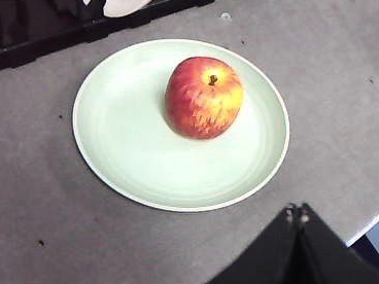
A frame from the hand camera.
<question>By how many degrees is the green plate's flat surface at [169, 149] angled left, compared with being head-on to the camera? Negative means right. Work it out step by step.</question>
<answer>Normal (right, down, forward): (0.08, -0.52, -0.85)
Result: -3</answer>
